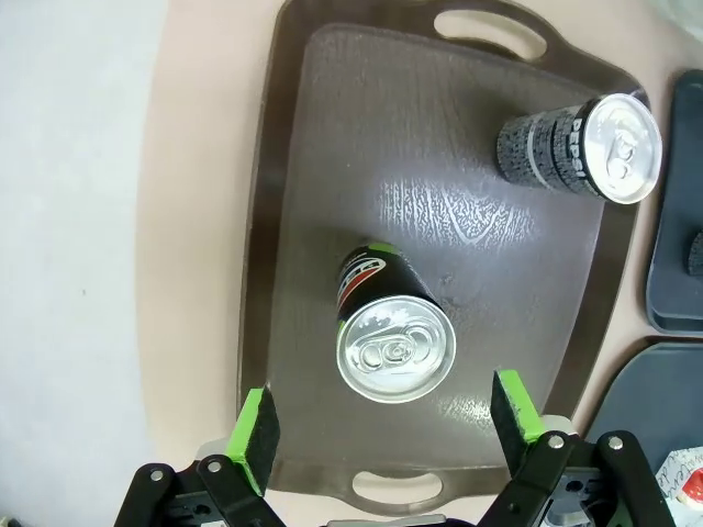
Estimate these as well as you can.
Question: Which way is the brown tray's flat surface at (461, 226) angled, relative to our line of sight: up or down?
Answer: down

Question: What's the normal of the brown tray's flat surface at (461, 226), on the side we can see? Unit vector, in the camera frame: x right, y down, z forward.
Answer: (0.05, 0.26, -0.96)

